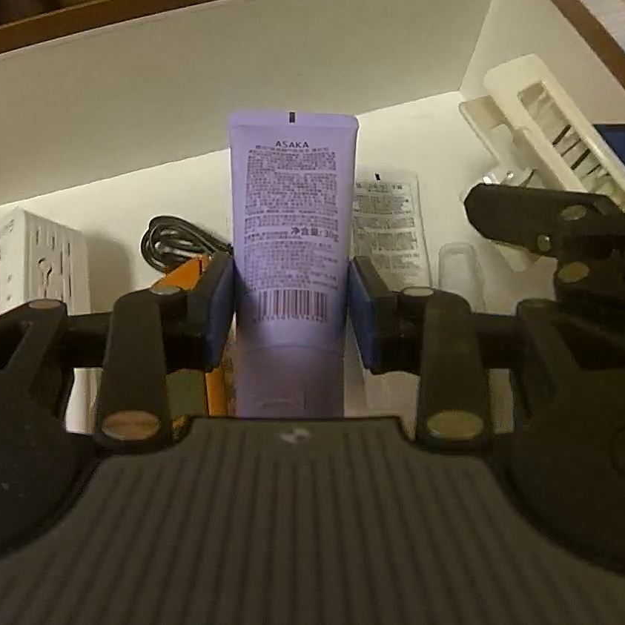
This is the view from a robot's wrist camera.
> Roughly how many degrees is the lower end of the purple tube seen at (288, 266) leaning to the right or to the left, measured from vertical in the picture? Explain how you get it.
Ends: lower (286, 419); upper (291, 112)
Result: Left by 1 degree
